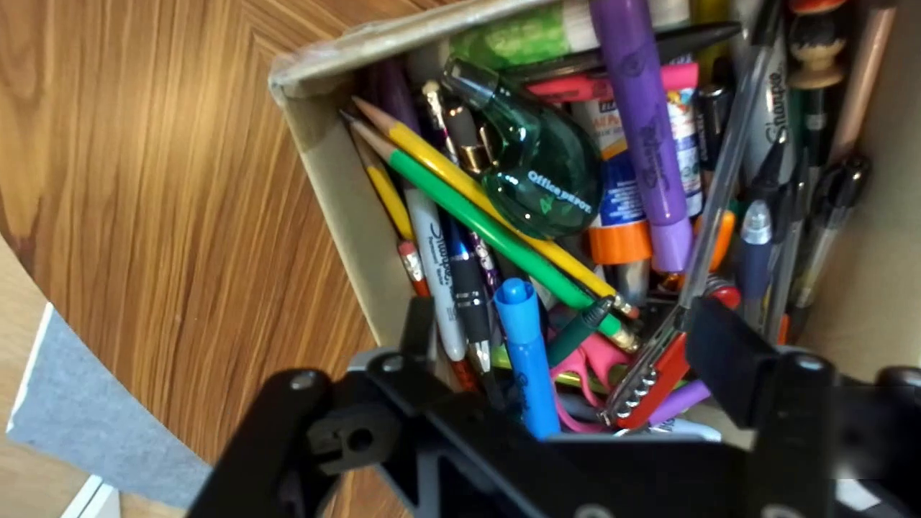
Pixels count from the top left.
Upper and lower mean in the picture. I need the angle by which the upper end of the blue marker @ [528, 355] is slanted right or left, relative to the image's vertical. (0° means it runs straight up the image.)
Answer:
12 degrees left
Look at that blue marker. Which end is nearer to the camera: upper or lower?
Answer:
The upper end
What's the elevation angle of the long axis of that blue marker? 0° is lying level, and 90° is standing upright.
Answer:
3 degrees
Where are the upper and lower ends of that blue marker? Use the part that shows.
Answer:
[511, 278] and [546, 438]
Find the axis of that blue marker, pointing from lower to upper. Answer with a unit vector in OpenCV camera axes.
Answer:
x=-0.23, y=-0.87, z=-0.43
